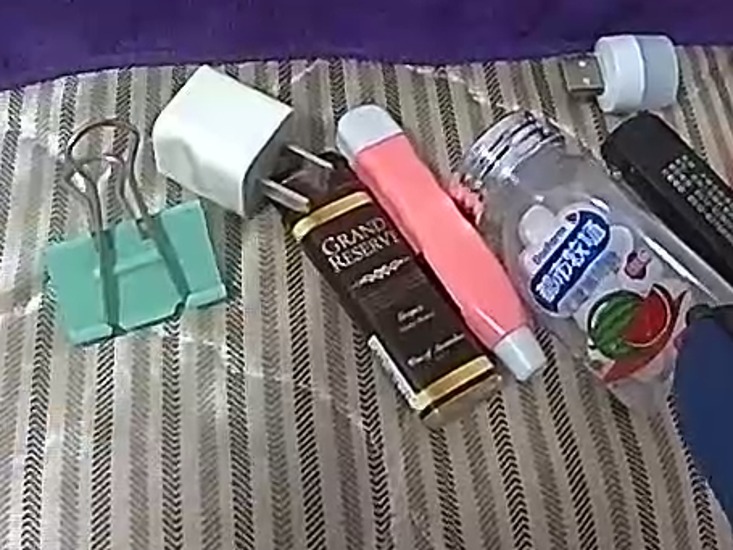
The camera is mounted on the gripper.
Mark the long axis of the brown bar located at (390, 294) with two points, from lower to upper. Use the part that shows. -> (466, 399) and (313, 189)
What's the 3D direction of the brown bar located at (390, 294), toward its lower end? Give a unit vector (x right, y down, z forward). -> x=0.55, y=0.76, z=-0.34
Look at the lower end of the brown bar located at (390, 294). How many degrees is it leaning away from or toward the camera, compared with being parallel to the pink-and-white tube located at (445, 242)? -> 1 deg toward the camera.
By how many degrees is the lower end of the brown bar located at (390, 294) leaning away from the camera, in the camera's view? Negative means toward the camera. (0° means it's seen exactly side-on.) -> -19
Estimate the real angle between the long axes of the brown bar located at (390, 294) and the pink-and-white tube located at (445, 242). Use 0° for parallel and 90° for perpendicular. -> 3 deg.
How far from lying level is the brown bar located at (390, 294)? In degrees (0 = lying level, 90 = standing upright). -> 1 deg.
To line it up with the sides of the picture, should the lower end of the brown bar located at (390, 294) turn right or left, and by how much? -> Turn it 36 deg left.
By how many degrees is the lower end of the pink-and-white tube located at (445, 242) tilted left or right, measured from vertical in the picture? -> 35 deg right.
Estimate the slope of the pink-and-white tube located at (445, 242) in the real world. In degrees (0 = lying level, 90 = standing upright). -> 1 deg.
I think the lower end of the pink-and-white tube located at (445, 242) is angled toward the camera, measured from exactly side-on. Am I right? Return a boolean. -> True
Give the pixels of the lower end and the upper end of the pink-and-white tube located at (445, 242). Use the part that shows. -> (537, 374) and (352, 109)
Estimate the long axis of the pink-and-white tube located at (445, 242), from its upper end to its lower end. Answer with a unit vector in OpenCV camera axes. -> x=0.51, y=0.79, z=-0.33
